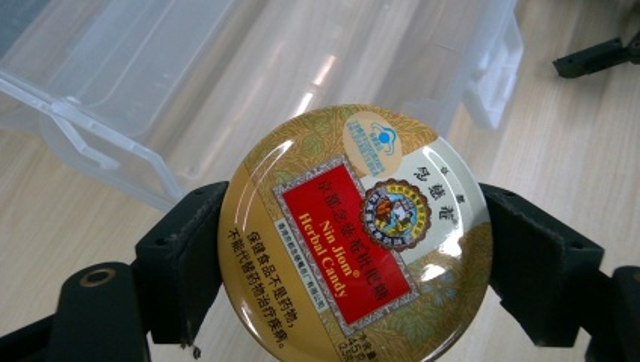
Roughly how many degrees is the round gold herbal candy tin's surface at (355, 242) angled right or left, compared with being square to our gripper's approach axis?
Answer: 1 degree left
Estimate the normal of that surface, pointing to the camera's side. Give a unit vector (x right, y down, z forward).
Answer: x=-0.02, y=-0.14, z=-0.99
